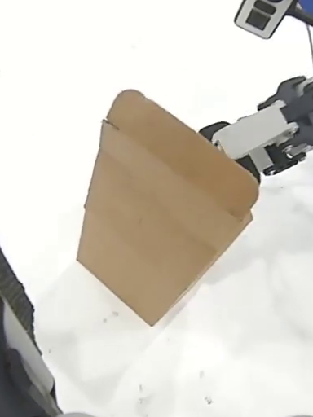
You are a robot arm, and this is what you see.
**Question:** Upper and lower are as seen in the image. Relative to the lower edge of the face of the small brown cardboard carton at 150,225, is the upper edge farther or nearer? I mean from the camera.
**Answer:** Nearer

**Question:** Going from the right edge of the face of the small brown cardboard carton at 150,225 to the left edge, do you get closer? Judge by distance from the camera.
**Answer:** No

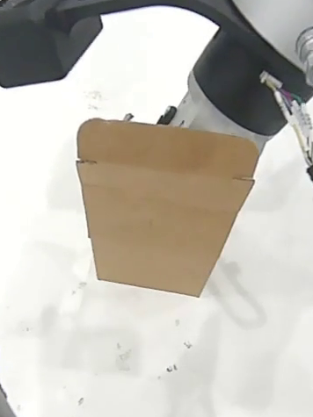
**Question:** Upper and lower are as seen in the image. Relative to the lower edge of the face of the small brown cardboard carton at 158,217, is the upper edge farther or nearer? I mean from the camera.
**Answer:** Nearer

